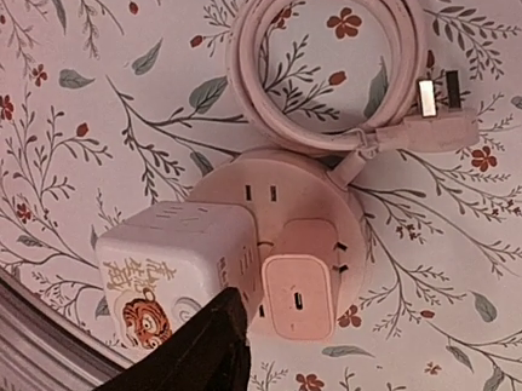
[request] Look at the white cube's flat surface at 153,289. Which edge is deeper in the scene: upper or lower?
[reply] The lower edge
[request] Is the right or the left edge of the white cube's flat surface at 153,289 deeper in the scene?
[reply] The left edge
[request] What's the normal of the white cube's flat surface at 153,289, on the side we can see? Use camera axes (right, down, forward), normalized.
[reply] x=-0.30, y=0.27, z=-0.91
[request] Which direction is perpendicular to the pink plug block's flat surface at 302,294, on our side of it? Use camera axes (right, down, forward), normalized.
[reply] x=-0.28, y=0.33, z=-0.90
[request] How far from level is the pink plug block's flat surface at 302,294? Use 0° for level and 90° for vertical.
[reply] 4°
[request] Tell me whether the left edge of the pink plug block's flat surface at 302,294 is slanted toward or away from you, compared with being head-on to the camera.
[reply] Away from me
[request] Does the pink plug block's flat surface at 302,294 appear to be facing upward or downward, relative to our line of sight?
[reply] Downward
